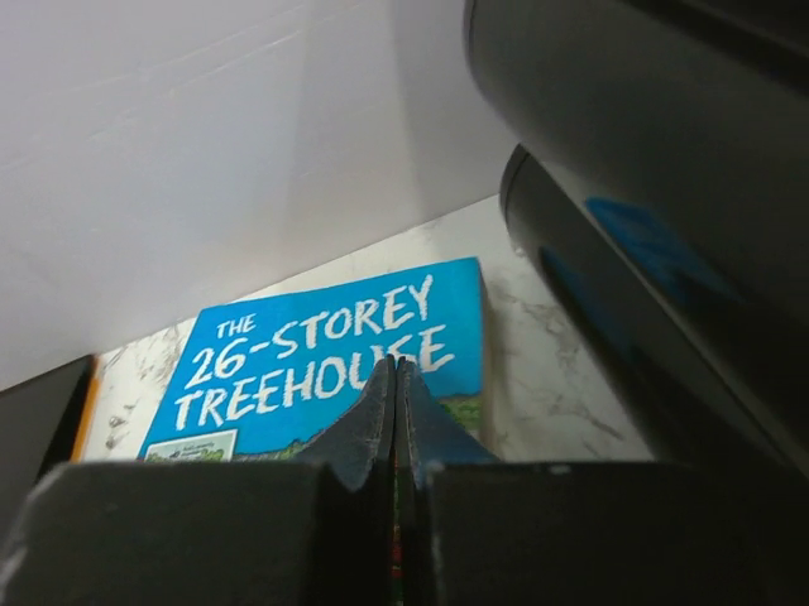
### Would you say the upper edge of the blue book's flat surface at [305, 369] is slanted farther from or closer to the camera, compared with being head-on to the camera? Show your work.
Normal (right, down, forward): [-0.35, -0.58, -0.73]
Result: farther

